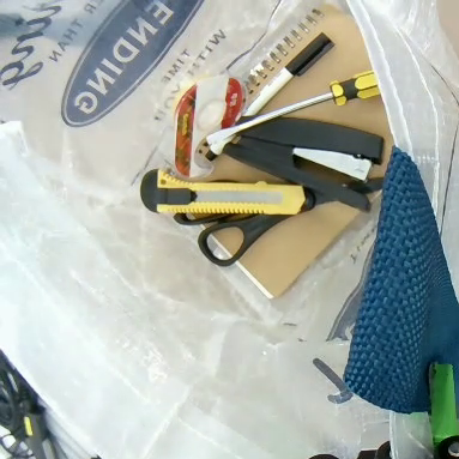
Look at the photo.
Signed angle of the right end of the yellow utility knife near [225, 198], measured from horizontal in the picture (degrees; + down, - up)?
3

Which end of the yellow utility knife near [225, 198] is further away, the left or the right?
left

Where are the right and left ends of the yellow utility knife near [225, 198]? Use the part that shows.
[311, 203] and [140, 195]

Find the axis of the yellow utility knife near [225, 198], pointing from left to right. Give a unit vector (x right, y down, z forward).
x=0.95, y=0.07, z=-0.30

